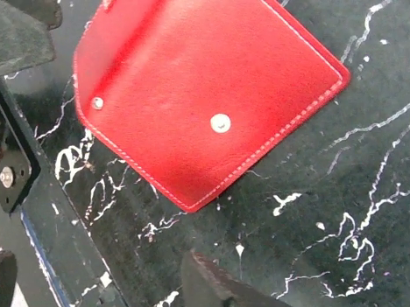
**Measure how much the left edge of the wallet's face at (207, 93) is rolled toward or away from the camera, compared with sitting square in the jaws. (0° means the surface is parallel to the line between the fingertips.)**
22° away from the camera

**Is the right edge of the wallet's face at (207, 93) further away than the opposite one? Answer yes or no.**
no

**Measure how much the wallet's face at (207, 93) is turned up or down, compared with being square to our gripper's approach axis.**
22° up

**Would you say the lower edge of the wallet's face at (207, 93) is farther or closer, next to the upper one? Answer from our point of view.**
farther

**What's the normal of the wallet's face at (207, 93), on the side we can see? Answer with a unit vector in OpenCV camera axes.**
[-0.16, 0.30, -0.94]

